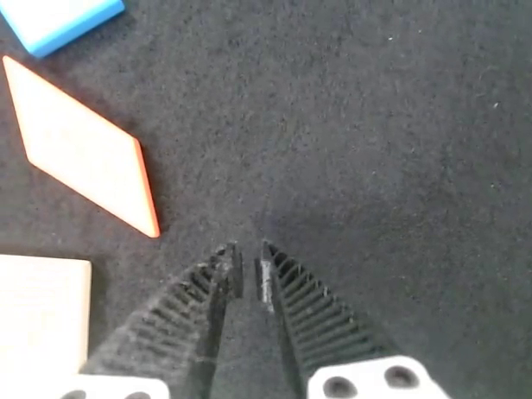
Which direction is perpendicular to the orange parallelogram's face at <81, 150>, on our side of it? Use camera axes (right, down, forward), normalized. x=0.08, y=0.07, z=-0.99
